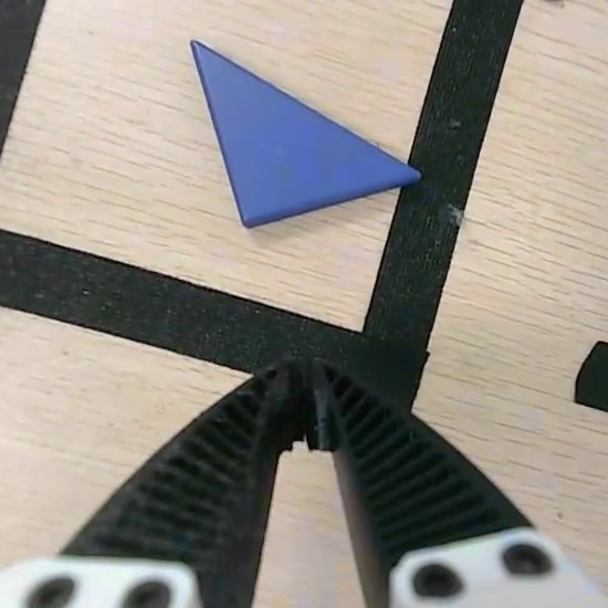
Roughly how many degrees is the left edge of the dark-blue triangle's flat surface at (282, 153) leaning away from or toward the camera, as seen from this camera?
2 degrees away from the camera.
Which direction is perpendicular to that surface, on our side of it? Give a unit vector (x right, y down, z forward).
[0.00, 0.03, -1.00]
